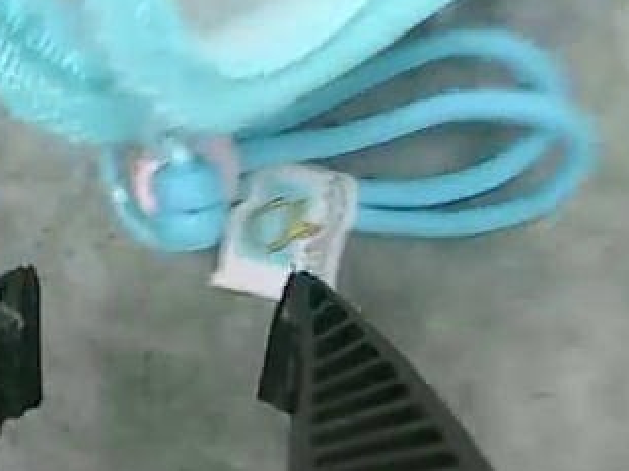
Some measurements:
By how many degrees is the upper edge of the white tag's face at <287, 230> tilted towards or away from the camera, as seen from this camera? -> 4 degrees towards.
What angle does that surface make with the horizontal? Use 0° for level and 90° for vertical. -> 3 degrees.
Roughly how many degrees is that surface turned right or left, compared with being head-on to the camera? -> 22 degrees right.
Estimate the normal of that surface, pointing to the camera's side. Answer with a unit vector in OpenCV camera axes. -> (0.40, 0.07, -0.91)
